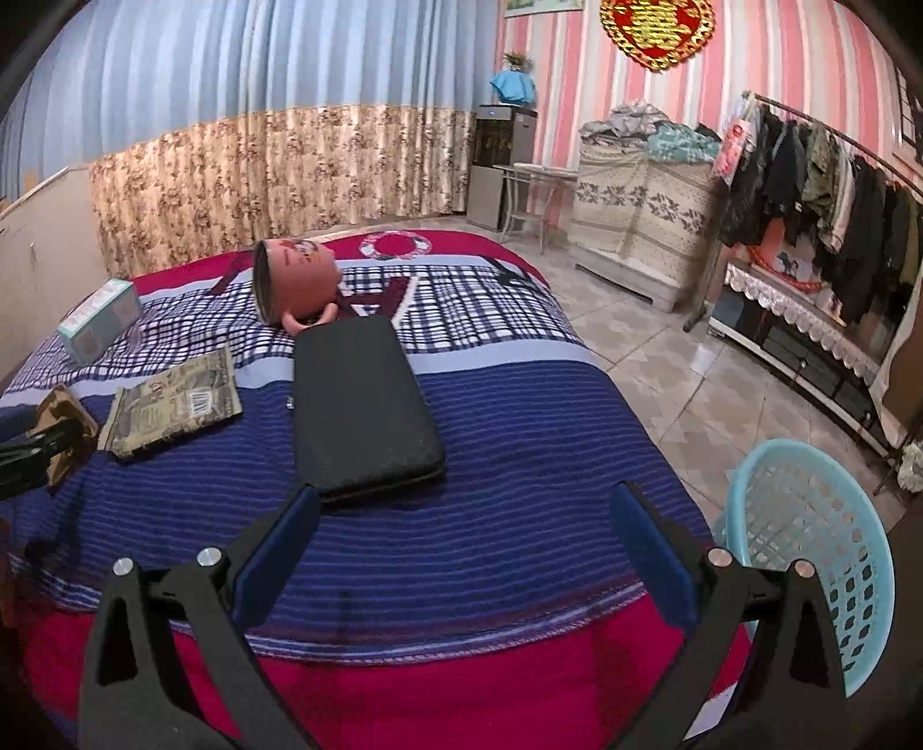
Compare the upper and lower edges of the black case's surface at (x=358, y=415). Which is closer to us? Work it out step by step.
Normal (right, down, forward): x=0.03, y=-0.75, z=-0.66
Result: the lower edge

